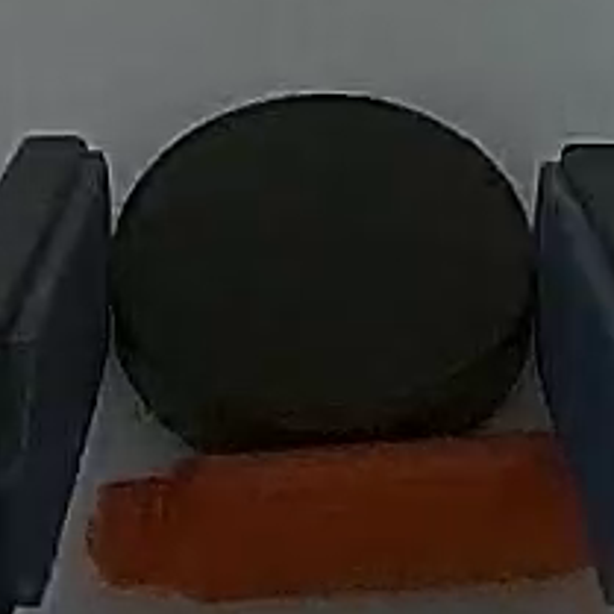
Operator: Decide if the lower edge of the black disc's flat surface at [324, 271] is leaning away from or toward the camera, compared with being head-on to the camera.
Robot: Toward
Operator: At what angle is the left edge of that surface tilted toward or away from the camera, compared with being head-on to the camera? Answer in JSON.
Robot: {"direction": "none", "degrees": 0}
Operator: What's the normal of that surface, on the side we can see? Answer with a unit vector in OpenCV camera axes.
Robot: x=-0.01, y=-0.55, z=-0.83
